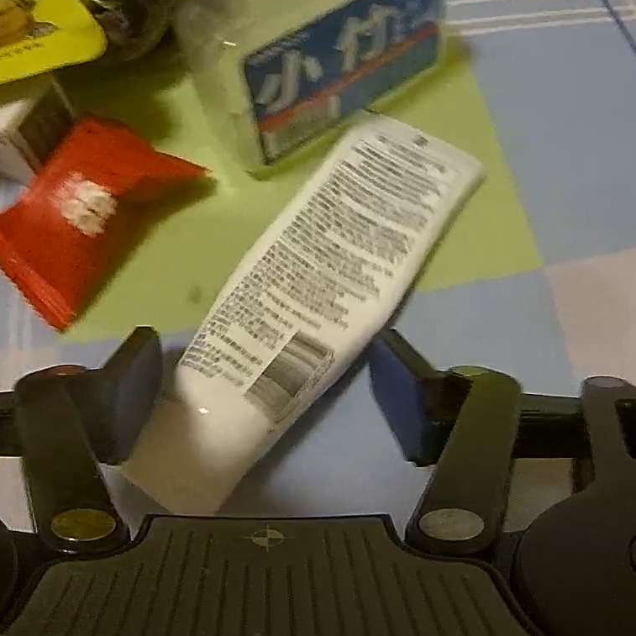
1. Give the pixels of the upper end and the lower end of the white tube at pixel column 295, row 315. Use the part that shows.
column 427, row 124 and column 156, row 500
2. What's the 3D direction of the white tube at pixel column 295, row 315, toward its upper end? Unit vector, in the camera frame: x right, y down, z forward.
x=0.54, y=-0.78, z=0.33
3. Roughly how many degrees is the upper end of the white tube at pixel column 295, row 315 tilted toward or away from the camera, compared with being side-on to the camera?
21° away.
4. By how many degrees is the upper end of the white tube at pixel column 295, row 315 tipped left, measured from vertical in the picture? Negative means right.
-36
